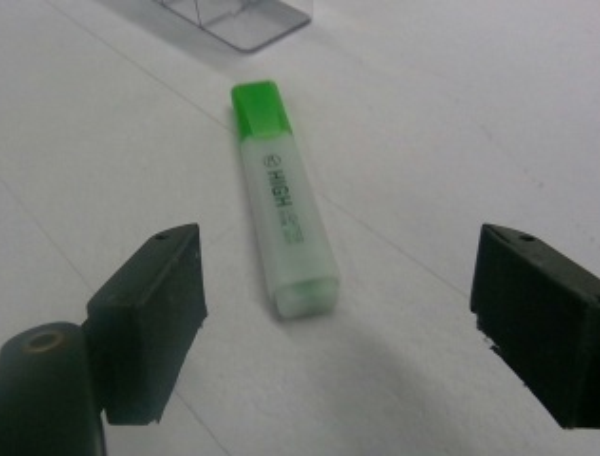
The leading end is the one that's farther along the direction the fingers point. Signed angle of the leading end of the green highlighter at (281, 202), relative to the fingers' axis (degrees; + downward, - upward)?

-37

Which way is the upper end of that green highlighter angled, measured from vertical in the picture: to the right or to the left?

To the left

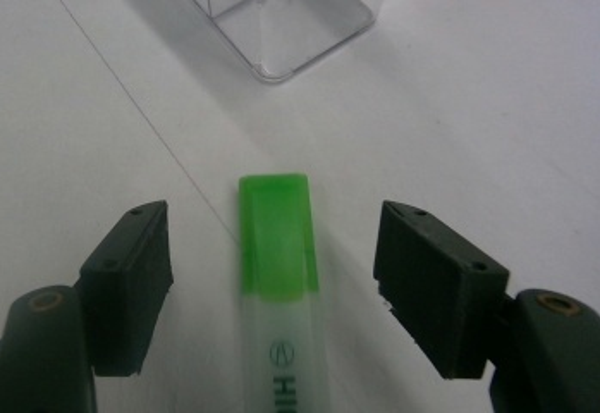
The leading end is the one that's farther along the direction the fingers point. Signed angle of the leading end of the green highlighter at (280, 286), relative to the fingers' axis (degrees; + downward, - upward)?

-53

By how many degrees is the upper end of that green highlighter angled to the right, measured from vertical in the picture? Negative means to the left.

-5

